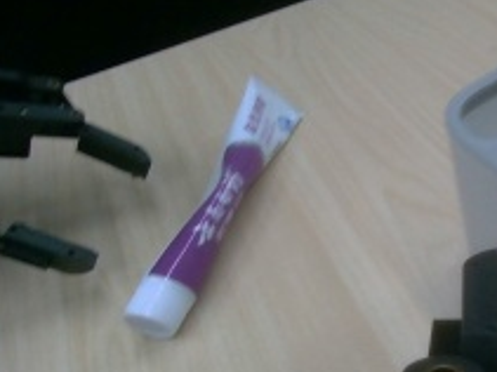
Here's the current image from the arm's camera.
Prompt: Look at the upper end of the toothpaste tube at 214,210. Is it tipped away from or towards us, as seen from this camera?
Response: away

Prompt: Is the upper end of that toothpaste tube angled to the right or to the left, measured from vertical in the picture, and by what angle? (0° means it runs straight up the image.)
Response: right by 29 degrees

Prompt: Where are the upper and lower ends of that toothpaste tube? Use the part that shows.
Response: 279,93 and 145,335

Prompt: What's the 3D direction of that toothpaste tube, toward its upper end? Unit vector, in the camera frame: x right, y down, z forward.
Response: (0.38, -0.74, 0.56)

